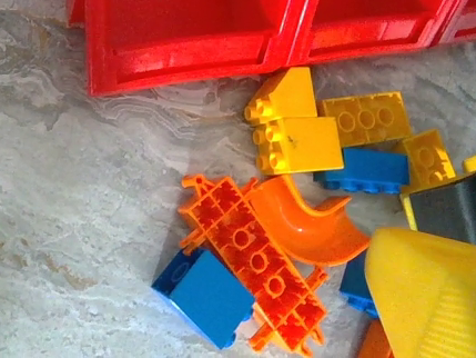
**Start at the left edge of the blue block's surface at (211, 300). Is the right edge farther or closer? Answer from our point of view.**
Farther

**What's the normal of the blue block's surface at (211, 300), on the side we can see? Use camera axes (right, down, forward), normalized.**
(0.46, -0.09, -0.88)

